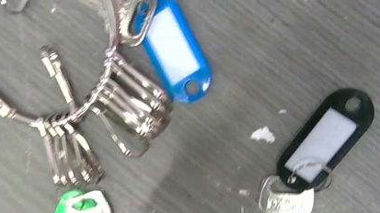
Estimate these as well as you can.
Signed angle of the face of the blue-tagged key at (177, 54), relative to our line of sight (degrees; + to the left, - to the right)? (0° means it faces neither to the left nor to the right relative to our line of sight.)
12
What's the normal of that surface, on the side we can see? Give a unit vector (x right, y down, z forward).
(-0.17, 0.03, -0.99)
